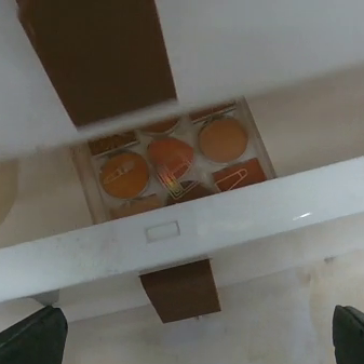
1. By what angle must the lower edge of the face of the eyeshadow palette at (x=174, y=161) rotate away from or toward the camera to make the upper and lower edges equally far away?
turn it 19 degrees away from the camera
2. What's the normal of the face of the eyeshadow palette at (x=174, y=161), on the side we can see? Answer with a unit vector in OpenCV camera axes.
x=-0.03, y=-0.28, z=-0.96
